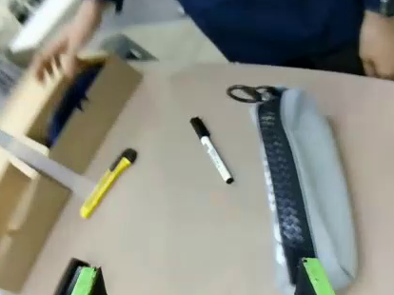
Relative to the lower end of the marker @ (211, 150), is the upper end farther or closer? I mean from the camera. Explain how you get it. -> Ends: upper (193, 117); lower (229, 183)
Axis, lower to upper (right, down, forward): [-0.32, -0.64, 0.70]
Result: Farther.
